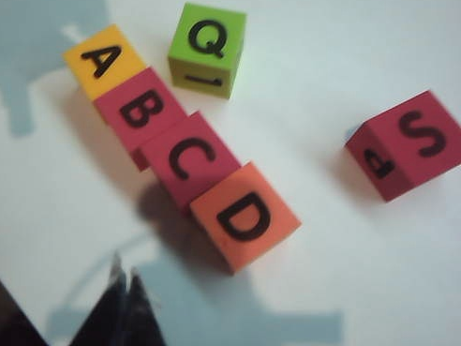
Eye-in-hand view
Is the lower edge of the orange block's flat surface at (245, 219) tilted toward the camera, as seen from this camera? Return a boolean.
true
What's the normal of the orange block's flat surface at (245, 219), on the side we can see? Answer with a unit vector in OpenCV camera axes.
[0.03, -0.28, -0.96]
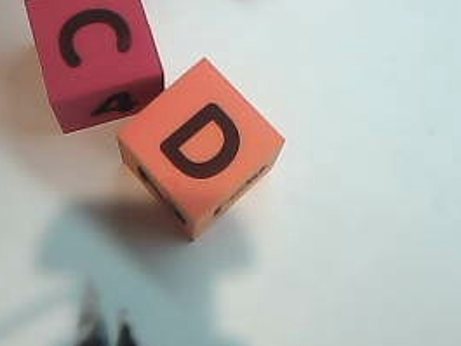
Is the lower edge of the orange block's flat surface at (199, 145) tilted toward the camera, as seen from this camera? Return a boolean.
true
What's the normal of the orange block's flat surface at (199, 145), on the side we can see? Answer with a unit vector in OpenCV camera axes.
[0.07, -0.20, -0.98]
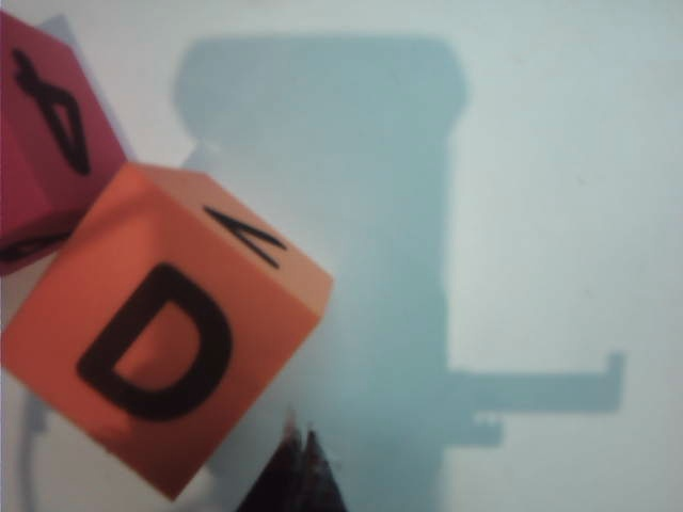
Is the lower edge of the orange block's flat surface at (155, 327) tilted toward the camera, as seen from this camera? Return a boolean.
false
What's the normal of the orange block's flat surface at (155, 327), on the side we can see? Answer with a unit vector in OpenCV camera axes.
[-0.02, 0.12, -0.99]
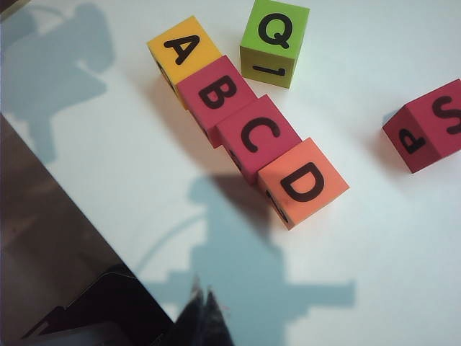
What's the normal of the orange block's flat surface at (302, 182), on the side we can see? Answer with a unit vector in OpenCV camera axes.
[-0.07, -0.25, -0.97]
